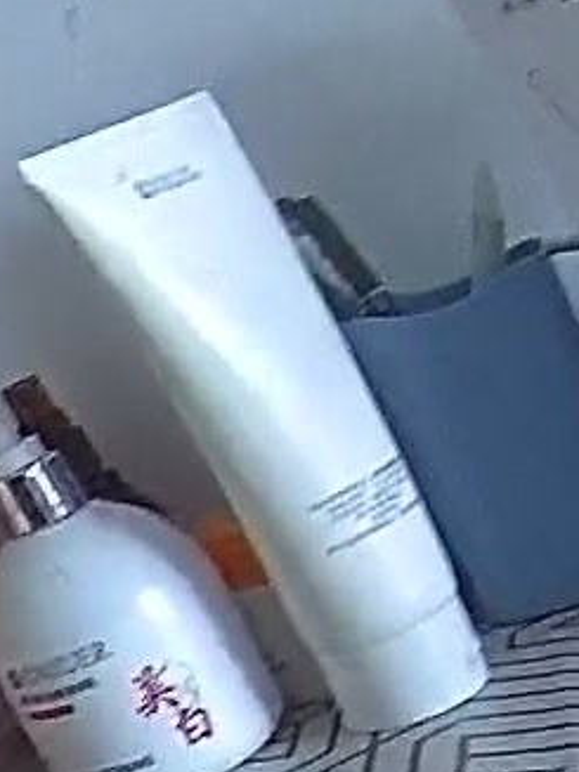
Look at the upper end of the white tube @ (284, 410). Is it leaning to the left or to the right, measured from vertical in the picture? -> to the left
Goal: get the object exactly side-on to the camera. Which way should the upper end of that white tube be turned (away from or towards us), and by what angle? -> turn it 4 degrees away from us
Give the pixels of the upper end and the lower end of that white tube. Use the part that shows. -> (112, 119) and (432, 715)
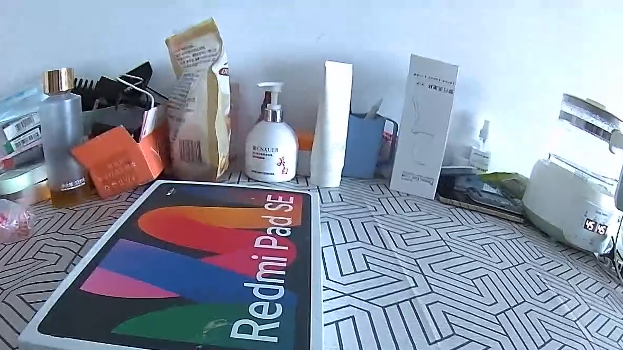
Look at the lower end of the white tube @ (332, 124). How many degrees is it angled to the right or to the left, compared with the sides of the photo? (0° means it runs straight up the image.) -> 8 degrees to the left
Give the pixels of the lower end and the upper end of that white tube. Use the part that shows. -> (323, 187) and (340, 62)
